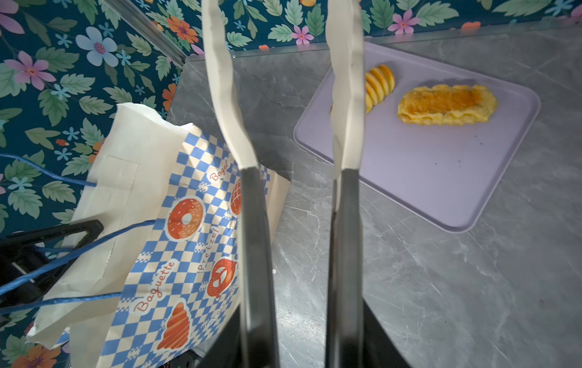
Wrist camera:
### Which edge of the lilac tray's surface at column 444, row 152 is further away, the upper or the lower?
the upper edge

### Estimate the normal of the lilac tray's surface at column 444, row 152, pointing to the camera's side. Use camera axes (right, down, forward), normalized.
x=-0.37, y=-0.21, z=-0.91

